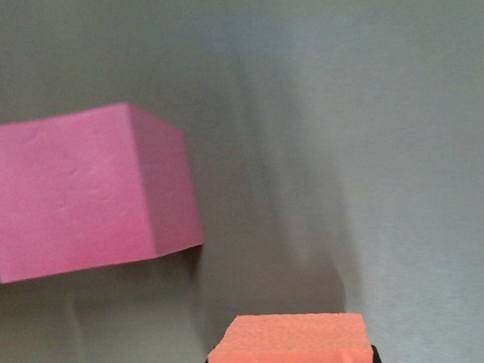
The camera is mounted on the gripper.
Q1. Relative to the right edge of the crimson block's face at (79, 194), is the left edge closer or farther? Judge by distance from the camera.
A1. farther

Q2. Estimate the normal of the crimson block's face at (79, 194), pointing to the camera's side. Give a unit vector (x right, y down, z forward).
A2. (-0.19, -0.07, -0.98)

